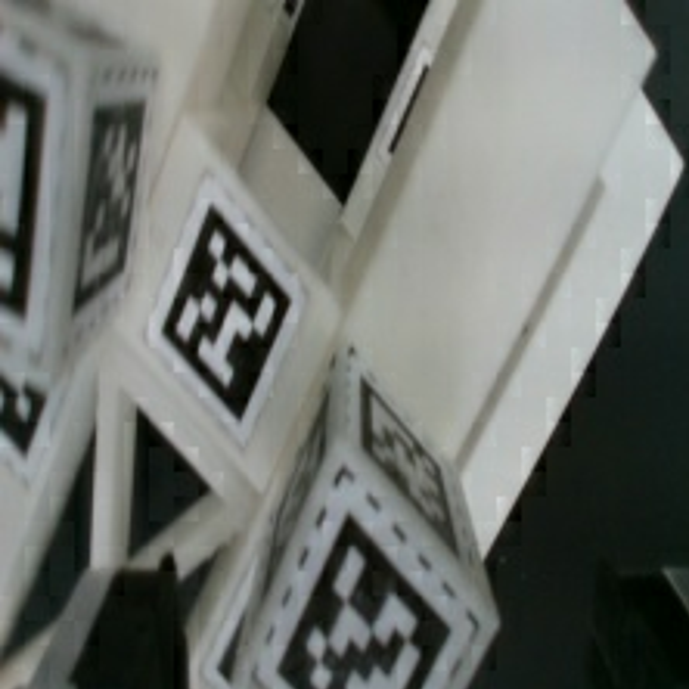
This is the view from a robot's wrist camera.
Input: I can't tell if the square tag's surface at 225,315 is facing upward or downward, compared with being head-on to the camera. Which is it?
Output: down
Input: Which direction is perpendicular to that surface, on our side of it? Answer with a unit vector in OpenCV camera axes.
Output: x=0.02, y=0.29, z=-0.96
